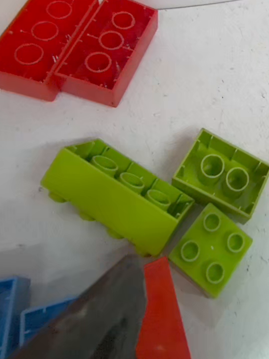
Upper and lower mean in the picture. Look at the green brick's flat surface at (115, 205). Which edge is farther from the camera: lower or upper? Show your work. Normal (right, down, forward): (-0.37, 0.20, -0.91)
Result: The lower edge
